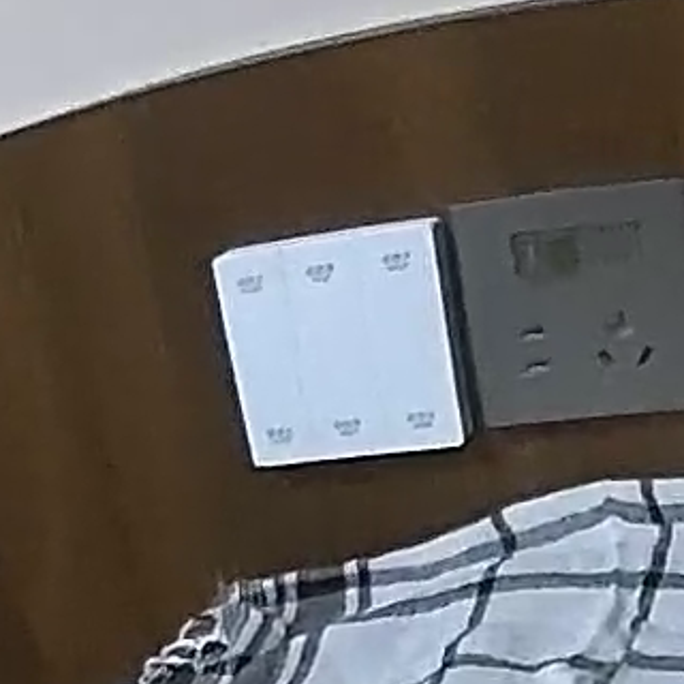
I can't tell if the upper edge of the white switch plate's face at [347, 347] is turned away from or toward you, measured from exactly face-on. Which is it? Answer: Toward.
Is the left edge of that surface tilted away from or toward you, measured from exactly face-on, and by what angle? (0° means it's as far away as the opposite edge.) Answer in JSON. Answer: {"direction": "away", "degrees": 20}
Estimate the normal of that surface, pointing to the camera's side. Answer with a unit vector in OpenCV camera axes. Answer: (-0.33, 0.27, -0.90)
